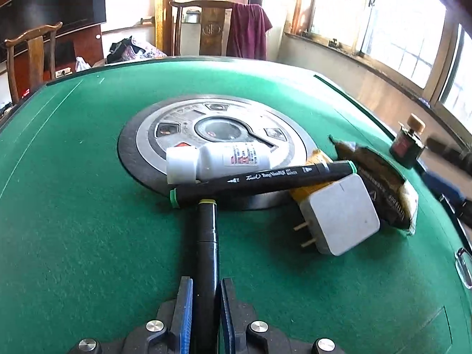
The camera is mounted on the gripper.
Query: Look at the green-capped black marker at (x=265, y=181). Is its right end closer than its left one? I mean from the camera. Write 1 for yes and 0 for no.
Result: 0
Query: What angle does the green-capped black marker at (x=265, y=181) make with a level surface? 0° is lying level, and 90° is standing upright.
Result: 13°
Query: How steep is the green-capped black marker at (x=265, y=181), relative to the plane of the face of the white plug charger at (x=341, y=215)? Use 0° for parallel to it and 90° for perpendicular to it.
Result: 0°
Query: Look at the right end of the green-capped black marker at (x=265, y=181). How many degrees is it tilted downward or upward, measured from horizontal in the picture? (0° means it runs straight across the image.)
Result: 8° up
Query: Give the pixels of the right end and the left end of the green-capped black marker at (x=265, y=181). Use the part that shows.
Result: (x=356, y=171) and (x=174, y=197)
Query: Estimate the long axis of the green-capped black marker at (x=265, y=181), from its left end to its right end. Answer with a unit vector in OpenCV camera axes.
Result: (0.98, -0.17, 0.07)
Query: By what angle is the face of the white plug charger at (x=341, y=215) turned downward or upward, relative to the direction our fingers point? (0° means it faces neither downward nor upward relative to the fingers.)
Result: 16° up
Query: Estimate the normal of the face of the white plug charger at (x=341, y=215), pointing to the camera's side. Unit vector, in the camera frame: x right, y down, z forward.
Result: (0.03, -0.27, -0.96)
